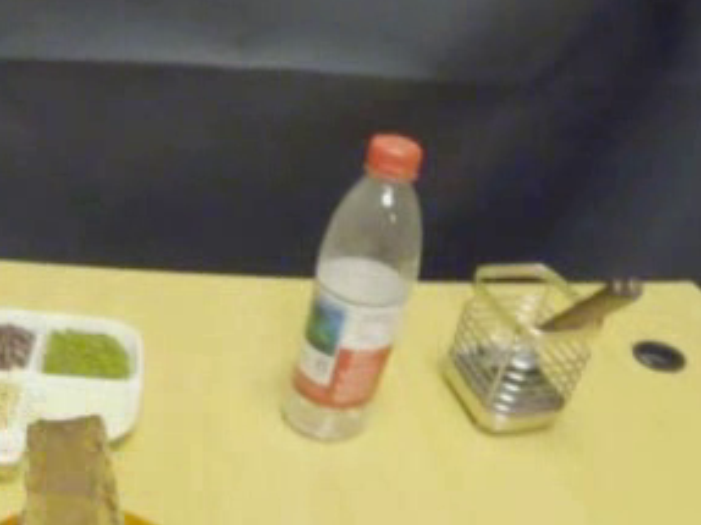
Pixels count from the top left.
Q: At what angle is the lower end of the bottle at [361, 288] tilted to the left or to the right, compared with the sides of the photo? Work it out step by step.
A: Ends: lower [317, 439]; upper [395, 134]
Result: 14° left.
